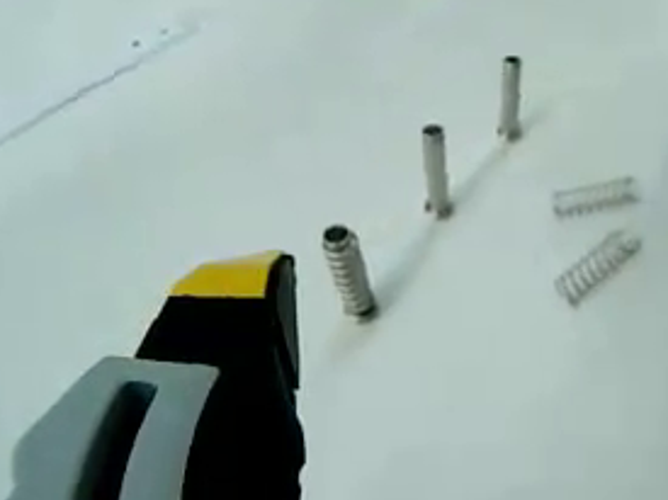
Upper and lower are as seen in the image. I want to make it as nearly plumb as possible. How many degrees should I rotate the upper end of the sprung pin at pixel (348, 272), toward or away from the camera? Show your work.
Ends: upper (334, 224); lower (364, 319)
Axis, lower to upper (right, down, forward): (-0.17, -0.63, -0.76)
Up: (-0.18, -0.63, -0.76)
Result: 0 degrees.
